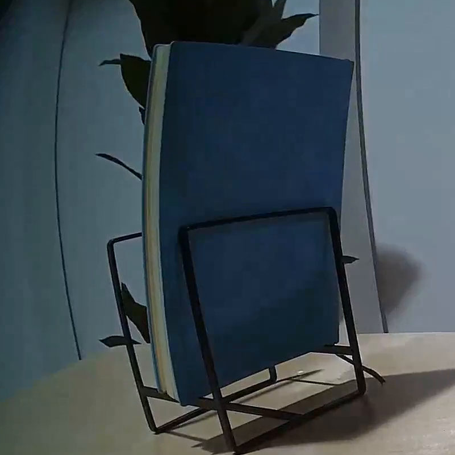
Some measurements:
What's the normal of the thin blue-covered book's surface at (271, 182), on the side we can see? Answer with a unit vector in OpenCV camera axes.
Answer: (0.59, 0.17, -0.79)
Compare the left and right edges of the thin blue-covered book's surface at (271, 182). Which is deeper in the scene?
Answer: The right edge
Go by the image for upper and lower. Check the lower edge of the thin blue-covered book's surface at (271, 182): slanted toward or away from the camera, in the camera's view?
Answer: Away from the camera
